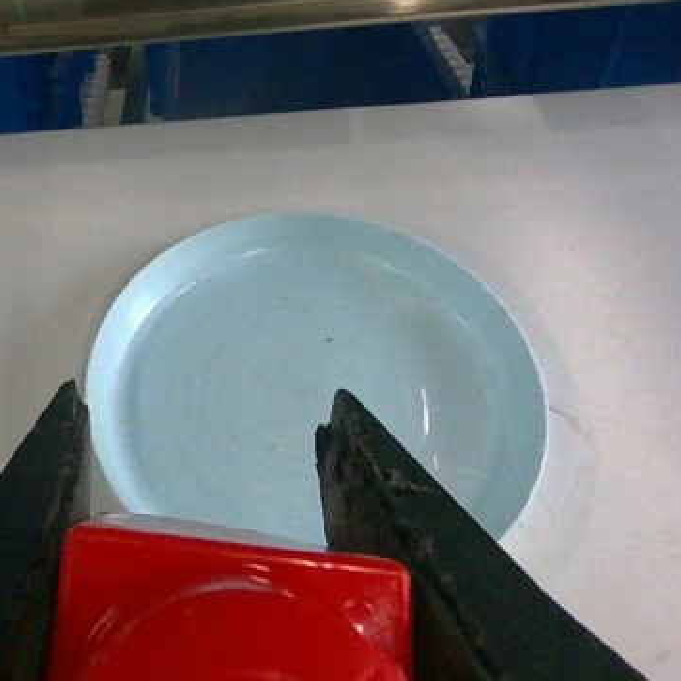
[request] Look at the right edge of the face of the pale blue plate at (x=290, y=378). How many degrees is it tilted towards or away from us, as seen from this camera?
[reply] 3° away.
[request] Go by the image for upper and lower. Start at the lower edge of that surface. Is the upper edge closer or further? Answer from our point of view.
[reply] Further.
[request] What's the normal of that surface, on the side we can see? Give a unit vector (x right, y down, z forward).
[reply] x=0.08, y=-0.58, z=-0.81
